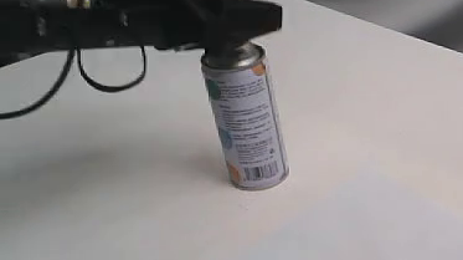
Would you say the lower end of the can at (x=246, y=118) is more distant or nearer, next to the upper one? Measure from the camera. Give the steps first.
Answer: Ends: lower (x=259, y=189); upper (x=233, y=44)
Axis, upper to lower (right, down, forward): (0.15, 0.88, 0.45)
Result: More distant.
